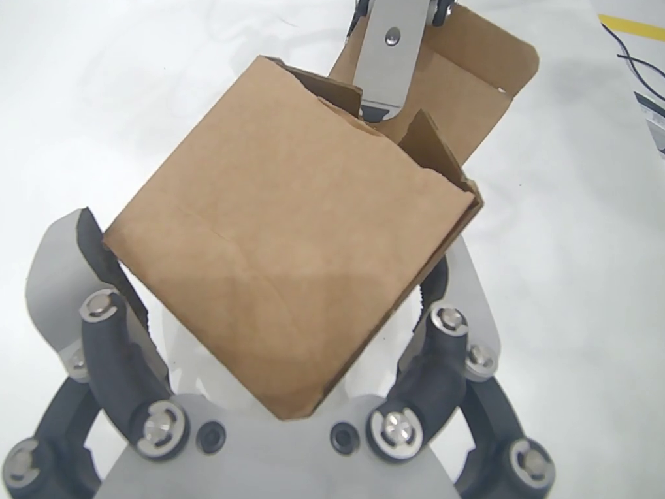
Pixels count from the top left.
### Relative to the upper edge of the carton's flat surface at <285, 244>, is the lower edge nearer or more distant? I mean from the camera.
nearer

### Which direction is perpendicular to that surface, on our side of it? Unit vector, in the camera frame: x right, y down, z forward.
(0.10, -0.13, -0.99)

